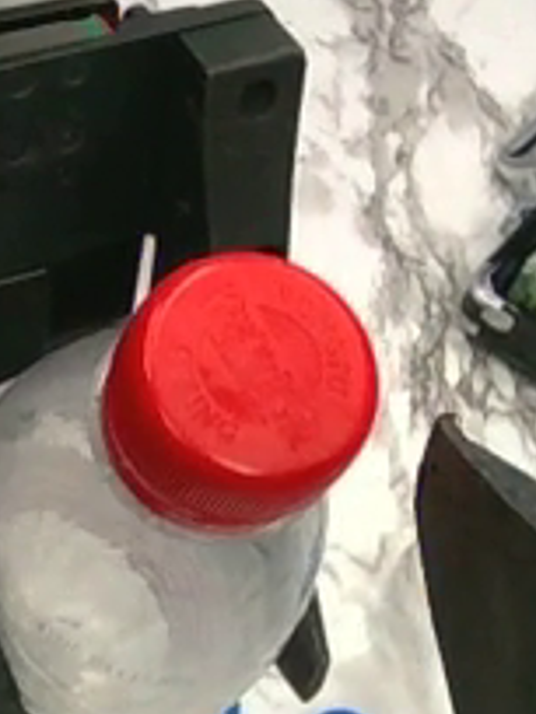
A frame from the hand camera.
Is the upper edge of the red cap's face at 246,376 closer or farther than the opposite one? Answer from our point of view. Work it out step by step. Normal (right, down, forward): (0.27, -0.30, -0.91)
Result: Farther.
